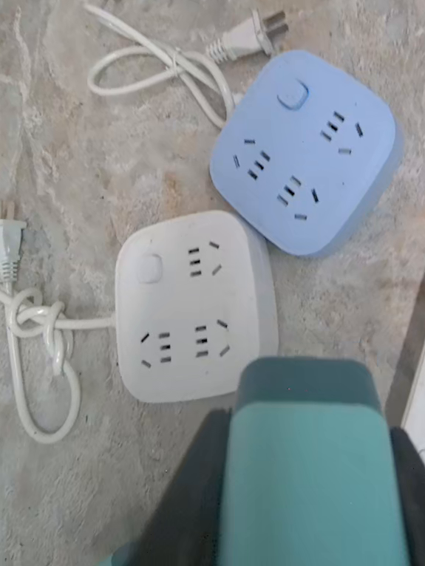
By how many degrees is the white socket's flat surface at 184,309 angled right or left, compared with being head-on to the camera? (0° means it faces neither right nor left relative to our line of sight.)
34° left.
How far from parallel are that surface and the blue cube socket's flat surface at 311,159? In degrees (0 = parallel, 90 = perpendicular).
1°.
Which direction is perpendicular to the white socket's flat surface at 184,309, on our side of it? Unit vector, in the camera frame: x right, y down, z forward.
x=-0.52, y=-0.02, z=-0.85
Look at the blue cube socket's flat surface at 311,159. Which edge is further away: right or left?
Left.
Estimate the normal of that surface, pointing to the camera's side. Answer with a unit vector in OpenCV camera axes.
x=-0.51, y=-0.01, z=-0.86
